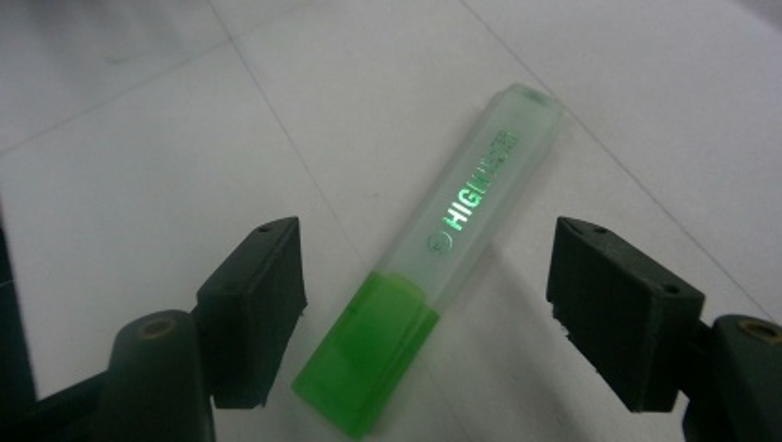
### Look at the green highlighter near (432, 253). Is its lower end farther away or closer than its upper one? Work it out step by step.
Ends: lower (324, 416); upper (539, 91)
Axis, upper to lower (right, down, forward): (-0.56, 0.77, -0.32)
Result: Closer

